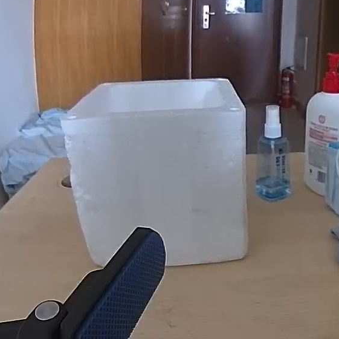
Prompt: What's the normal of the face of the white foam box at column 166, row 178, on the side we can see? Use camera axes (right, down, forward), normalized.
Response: [-0.04, 0.39, -0.92]

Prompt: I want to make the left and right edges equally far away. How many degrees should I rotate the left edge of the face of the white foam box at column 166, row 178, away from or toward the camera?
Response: turn it toward the camera by 3°

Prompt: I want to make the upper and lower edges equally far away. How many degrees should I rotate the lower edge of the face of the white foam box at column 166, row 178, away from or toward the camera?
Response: turn it toward the camera by 25°

